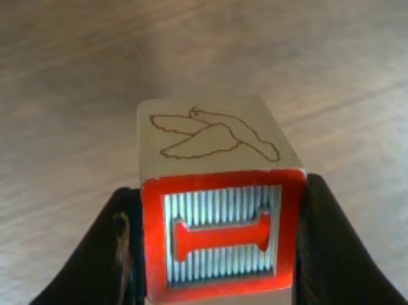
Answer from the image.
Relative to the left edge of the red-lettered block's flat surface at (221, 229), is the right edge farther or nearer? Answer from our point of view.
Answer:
Farther.
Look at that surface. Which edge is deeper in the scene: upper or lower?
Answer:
Lower.
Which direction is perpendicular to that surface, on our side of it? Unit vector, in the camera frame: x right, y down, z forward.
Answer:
x=0.12, y=0.42, z=-0.90
